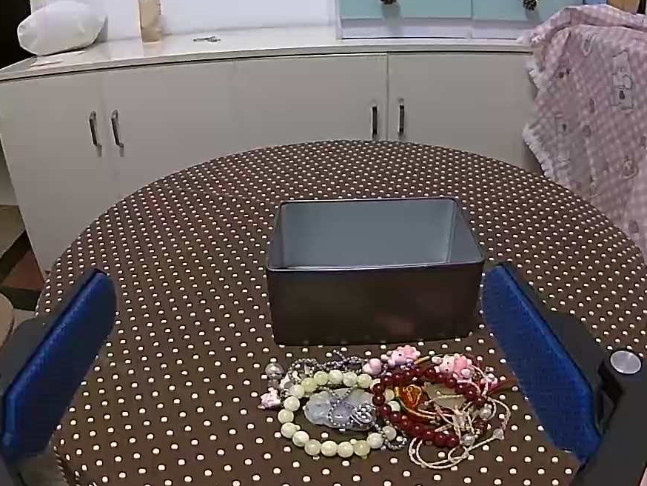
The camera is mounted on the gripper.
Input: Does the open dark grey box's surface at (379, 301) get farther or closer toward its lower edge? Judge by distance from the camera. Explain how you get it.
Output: Normal (right, down, forward): x=-0.01, y=0.55, z=-0.84
Result: farther
